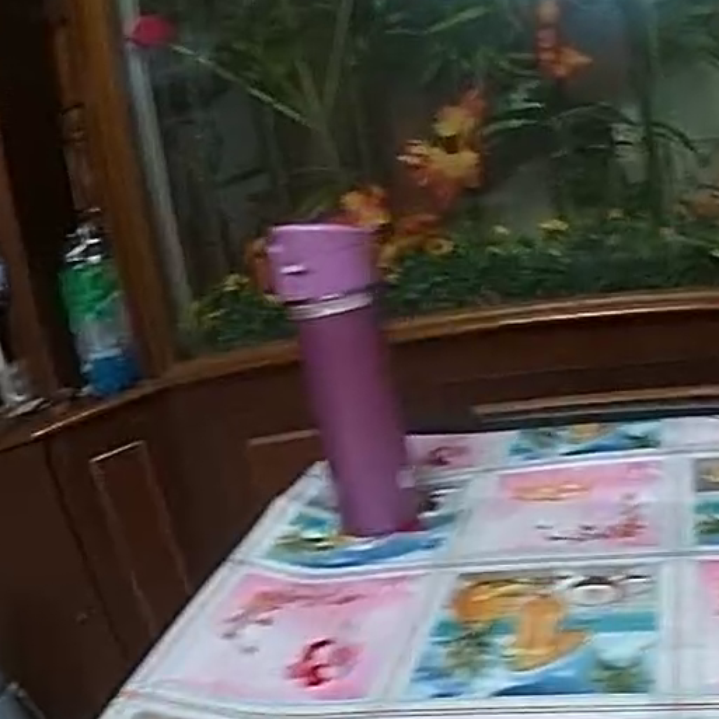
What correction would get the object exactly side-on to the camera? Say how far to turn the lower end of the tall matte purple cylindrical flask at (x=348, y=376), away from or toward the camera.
Turn it 14° toward the camera.
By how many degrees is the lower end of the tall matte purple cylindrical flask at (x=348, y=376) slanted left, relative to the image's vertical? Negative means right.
-13
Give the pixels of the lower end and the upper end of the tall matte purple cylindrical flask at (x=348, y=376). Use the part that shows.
(x=387, y=536) and (x=312, y=217)
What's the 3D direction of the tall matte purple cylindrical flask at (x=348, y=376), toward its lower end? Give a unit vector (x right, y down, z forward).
x=0.23, y=0.95, z=0.21
